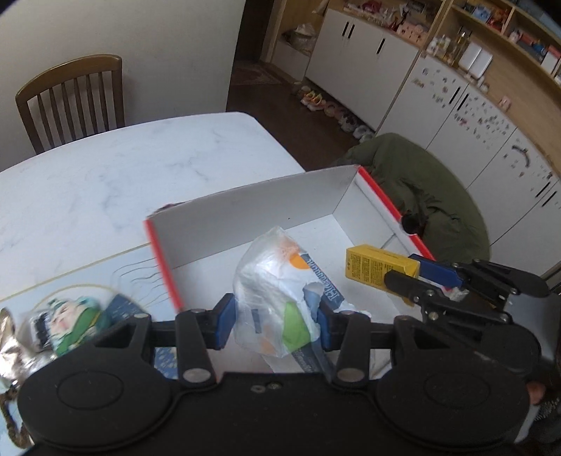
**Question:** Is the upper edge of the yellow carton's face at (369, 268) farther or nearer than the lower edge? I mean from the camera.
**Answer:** Nearer.

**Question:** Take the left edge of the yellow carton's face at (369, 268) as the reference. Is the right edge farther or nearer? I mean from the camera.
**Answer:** Nearer.

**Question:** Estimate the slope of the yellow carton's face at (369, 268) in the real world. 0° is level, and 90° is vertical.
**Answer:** 84 degrees.

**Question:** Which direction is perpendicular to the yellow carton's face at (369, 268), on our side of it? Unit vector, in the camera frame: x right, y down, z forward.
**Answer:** (-0.80, 0.23, -0.55)

